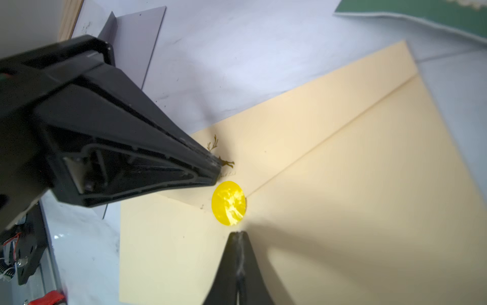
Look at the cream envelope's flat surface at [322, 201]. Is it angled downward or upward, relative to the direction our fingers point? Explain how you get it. Normal (right, down, forward): (-0.42, -0.12, -0.90)
Fingers: (-0.02, -0.47, 0.88)
Result: up
